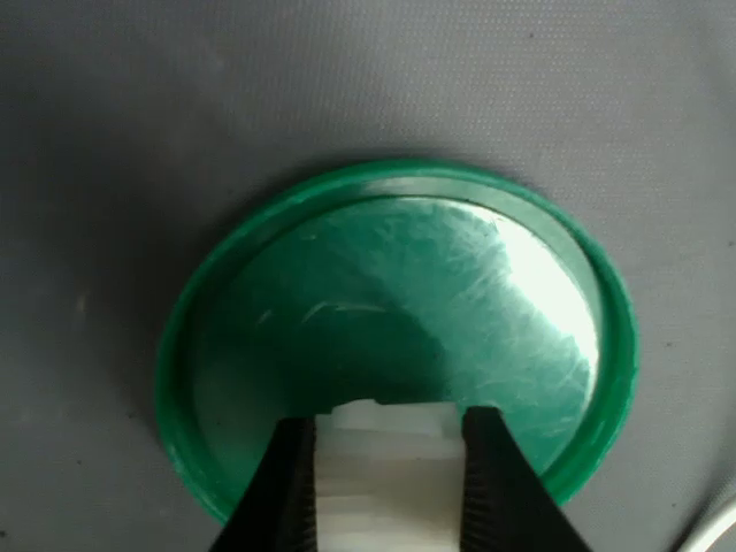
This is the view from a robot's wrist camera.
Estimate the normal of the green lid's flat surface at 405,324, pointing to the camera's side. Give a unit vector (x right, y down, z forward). [0.10, 0.41, -0.91]
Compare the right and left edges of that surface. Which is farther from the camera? right
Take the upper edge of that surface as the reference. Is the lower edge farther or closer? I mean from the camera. farther
